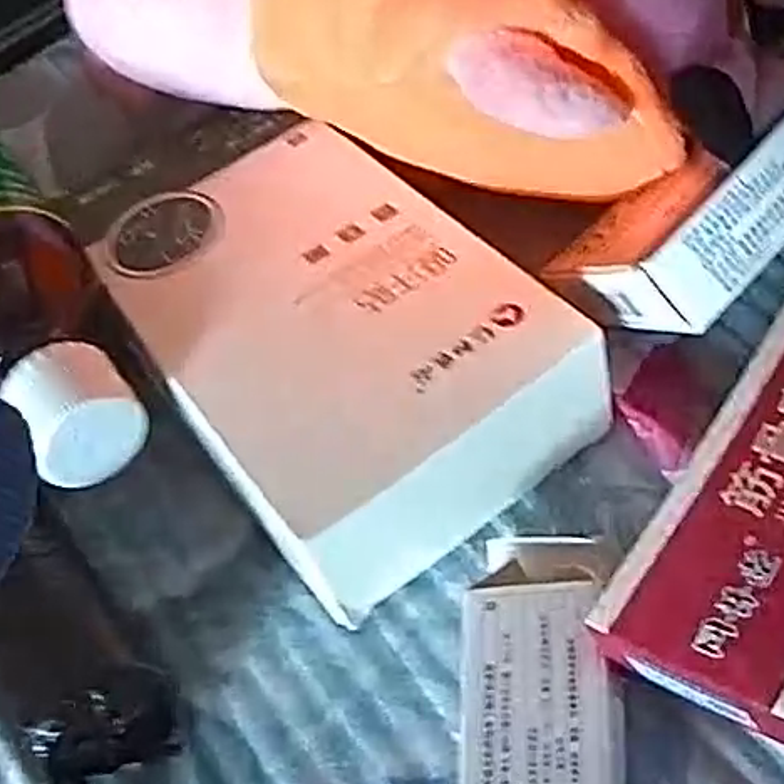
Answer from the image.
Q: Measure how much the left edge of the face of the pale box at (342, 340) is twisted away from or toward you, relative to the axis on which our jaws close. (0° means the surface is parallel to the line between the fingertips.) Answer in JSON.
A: {"direction": "away", "degrees": 11}
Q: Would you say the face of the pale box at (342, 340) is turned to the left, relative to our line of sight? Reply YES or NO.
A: YES
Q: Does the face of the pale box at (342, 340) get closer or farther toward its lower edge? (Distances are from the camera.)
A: closer
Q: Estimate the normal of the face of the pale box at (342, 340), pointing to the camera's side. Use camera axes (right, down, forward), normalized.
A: [-0.21, -0.58, -0.78]
